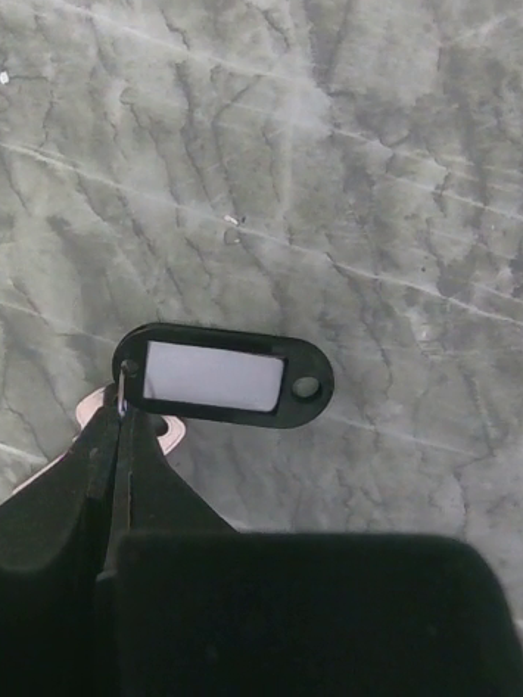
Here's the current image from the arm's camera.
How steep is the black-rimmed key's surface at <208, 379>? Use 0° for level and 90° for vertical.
7°
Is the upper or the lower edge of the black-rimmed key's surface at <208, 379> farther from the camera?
The lower edge
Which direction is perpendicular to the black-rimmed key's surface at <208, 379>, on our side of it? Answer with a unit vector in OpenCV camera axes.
[0.01, 0.35, -0.94]
